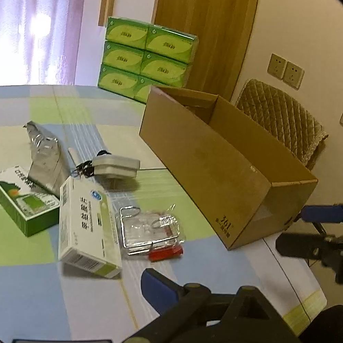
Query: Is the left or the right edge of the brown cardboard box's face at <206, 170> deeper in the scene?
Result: The left edge
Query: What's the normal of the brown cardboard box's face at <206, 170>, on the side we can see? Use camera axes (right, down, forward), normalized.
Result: [-0.80, 0.07, -0.60]
